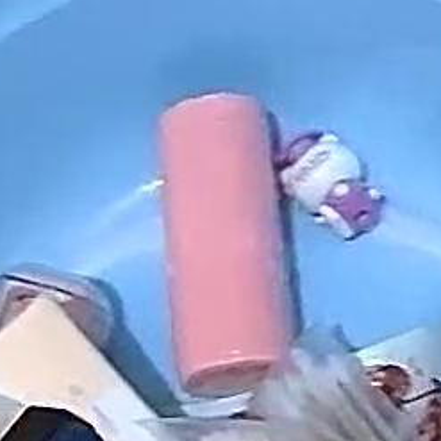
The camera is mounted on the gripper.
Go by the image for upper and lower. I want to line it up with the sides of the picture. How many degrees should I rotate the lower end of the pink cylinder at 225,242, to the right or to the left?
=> Turn it 4° to the left
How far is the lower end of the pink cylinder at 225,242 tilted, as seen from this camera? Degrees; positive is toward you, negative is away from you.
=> 25
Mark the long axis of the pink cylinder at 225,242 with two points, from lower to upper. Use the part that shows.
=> 237,393 and 218,92
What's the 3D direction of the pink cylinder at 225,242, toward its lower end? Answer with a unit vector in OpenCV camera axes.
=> [0.05, 0.90, -0.44]
